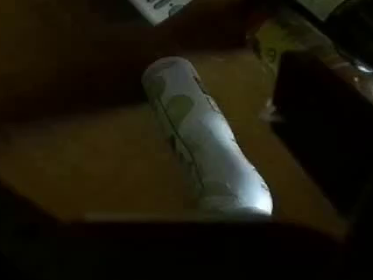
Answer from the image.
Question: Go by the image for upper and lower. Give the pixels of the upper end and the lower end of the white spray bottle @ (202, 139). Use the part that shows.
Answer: (159, 59) and (249, 226)

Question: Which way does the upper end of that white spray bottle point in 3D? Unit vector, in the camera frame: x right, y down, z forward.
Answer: [-0.31, -0.67, 0.68]

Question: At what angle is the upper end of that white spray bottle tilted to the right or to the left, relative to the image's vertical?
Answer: left by 28 degrees

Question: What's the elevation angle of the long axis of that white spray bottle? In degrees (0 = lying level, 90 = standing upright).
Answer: 88 degrees

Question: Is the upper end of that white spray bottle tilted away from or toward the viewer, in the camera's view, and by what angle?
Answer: away by 43 degrees

